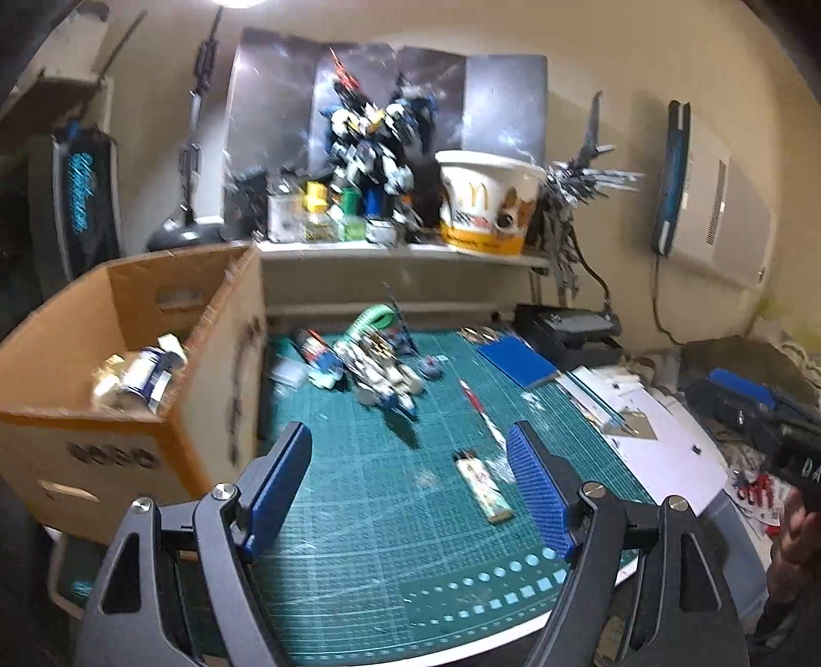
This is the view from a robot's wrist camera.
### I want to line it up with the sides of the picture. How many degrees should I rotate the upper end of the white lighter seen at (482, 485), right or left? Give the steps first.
Ends: upper (458, 448); lower (505, 522)
Result: Turn it right by 32°.

